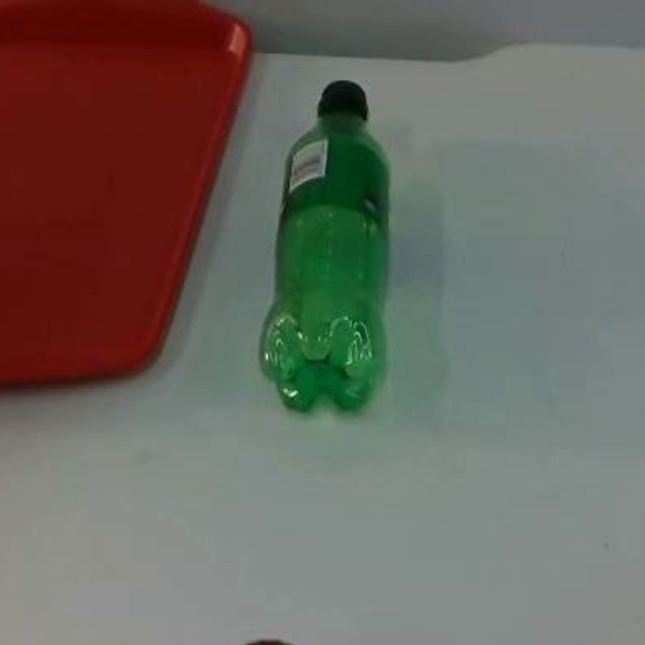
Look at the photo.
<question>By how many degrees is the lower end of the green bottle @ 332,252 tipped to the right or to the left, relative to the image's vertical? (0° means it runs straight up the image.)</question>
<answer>To the left by 5°</answer>
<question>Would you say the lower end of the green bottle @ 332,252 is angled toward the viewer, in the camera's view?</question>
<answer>Yes</answer>
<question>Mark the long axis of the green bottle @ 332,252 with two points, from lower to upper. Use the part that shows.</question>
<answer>319,411 and 346,81</answer>
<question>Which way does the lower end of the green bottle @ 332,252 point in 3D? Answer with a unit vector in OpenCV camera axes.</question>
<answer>x=-0.07, y=0.78, z=-0.62</answer>
